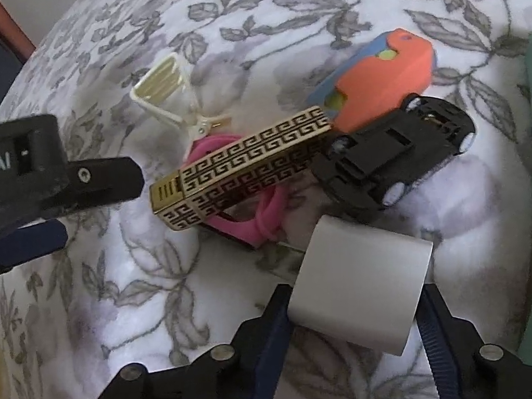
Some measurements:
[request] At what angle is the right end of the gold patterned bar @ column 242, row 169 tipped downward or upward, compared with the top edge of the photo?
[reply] 28 deg up
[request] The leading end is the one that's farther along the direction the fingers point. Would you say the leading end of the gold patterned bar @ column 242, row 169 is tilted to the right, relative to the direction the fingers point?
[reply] Yes
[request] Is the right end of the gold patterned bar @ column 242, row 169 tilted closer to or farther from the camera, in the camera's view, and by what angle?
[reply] 7 deg closer
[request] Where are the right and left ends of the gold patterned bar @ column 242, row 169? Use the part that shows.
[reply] column 332, row 124 and column 156, row 218
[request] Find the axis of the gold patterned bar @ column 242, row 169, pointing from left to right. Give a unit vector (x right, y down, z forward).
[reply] (0.88, -0.46, -0.08)
